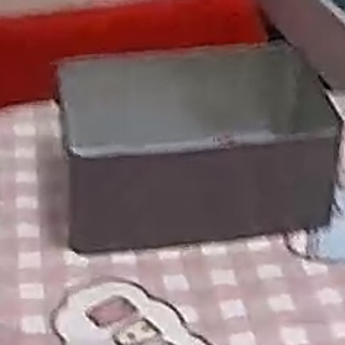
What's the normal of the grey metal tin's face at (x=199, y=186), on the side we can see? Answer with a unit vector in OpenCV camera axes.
x=0.17, y=0.59, z=-0.79
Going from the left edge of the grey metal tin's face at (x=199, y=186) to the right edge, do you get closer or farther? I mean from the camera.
Farther.
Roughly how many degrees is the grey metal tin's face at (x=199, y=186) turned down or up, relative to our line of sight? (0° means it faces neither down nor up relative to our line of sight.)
38 deg down.
